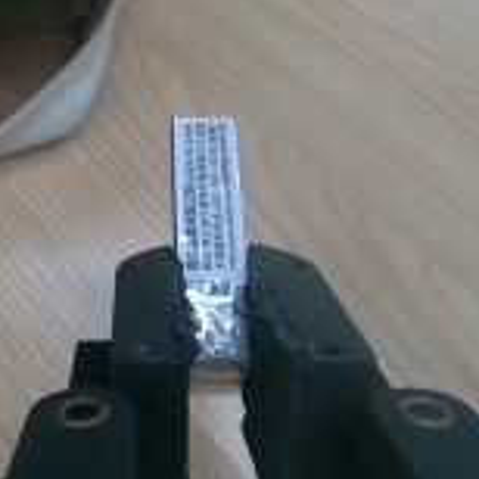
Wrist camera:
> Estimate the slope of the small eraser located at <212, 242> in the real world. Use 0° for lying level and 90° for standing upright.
6°
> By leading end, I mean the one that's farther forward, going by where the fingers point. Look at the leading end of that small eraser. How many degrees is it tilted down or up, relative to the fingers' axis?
Up by 49°
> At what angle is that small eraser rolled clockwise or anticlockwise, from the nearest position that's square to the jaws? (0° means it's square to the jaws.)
Anticlockwise by 4°
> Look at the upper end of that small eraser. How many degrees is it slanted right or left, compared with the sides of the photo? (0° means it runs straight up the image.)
Left by 5°
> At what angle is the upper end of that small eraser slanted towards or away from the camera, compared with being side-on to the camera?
Away by 26°
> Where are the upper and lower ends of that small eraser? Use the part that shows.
<200, 114> and <224, 369>
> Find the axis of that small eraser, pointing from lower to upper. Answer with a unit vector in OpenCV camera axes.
[-0.10, -0.90, 0.42]
